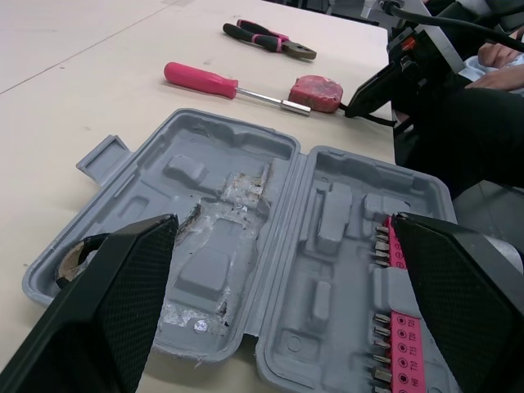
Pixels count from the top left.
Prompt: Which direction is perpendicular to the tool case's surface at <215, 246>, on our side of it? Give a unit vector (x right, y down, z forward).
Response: (0.12, -0.70, -0.71)

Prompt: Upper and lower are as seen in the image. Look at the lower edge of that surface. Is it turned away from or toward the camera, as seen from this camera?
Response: Toward.

